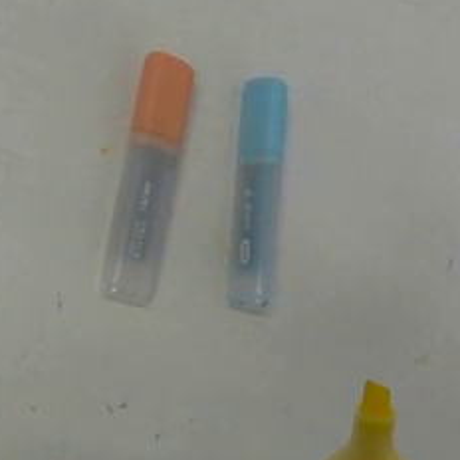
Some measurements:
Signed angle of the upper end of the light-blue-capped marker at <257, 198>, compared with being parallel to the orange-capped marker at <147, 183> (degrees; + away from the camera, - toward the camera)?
1
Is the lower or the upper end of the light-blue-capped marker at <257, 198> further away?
Upper.
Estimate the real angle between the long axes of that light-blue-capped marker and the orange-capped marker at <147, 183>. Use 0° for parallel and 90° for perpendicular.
6°.
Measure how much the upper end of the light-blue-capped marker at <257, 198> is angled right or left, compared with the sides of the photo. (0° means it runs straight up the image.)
4° right.
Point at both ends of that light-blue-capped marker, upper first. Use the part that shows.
<266, 76> and <249, 312>
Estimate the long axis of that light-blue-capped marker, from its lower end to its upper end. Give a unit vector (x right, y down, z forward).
(0.09, -0.98, 0.20)
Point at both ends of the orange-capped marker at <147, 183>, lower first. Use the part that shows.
<124, 304> and <171, 55>
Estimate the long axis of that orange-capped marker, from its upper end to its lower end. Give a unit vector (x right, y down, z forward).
(-0.20, 0.96, -0.18)
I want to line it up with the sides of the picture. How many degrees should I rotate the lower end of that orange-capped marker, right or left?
Turn it 11° right.
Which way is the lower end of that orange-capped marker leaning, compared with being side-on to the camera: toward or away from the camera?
Toward.
